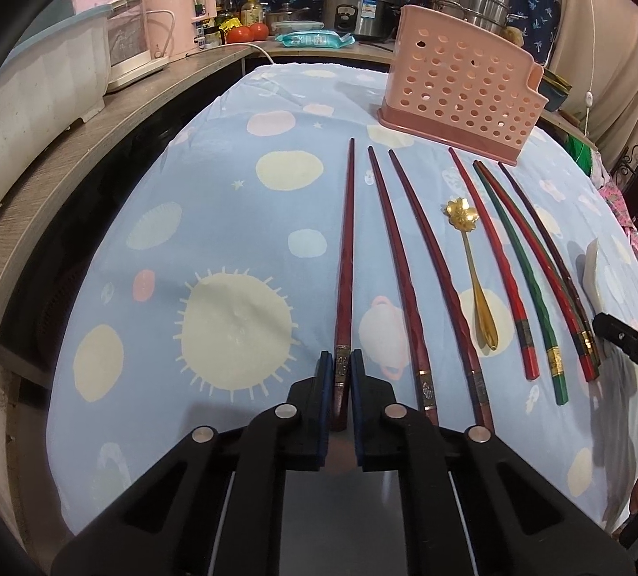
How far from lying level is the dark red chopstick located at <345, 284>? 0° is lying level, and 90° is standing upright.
1 degree
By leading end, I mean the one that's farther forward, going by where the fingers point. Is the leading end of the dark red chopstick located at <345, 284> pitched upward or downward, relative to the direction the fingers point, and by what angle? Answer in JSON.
{"direction": "up", "degrees": 43}
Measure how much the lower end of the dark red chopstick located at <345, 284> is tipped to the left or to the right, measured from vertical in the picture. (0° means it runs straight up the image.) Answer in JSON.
{"direction": "left", "degrees": 3}
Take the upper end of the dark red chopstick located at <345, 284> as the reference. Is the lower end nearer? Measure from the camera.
yes
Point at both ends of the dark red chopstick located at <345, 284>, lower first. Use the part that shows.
<337, 431> and <352, 138>
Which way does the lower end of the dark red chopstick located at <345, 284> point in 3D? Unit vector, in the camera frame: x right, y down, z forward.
x=-0.09, y=0.85, z=-0.52
